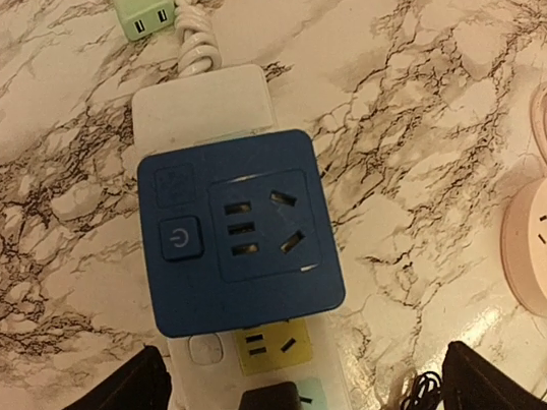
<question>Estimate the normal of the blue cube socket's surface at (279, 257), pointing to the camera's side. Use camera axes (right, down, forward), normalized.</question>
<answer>(0.01, -0.21, -0.98)</answer>
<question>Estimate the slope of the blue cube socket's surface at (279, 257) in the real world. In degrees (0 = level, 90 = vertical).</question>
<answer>2 degrees</answer>
